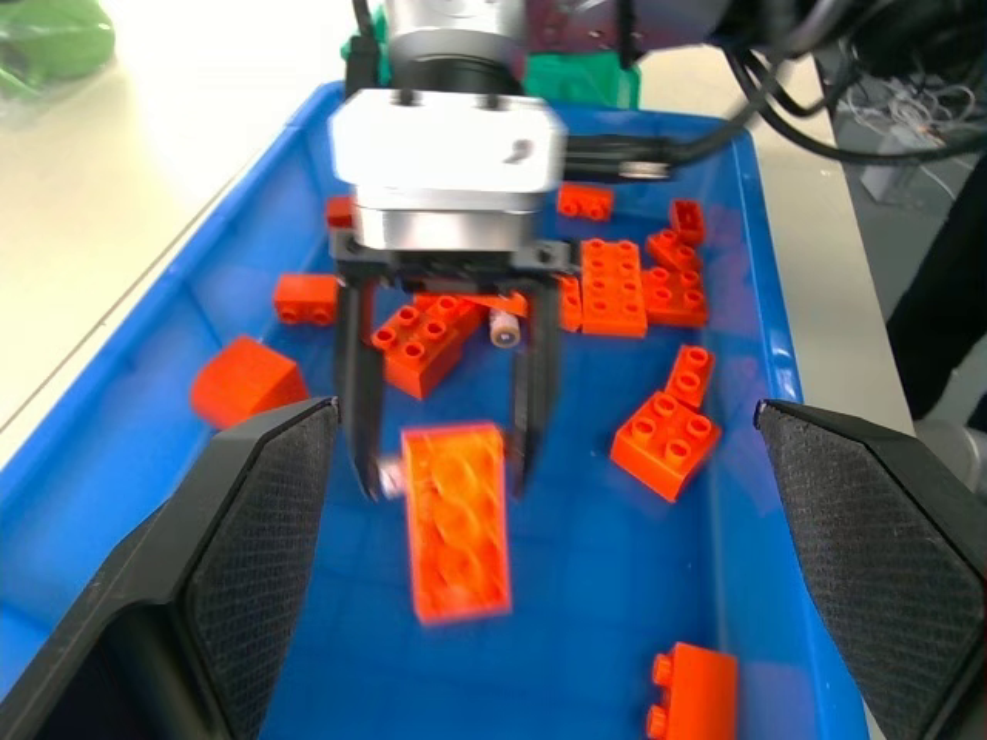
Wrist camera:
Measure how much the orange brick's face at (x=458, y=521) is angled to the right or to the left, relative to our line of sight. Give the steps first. Normal (right, down, forward): x=0.07, y=-0.02, z=-1.00
Result: To the right by 1°.
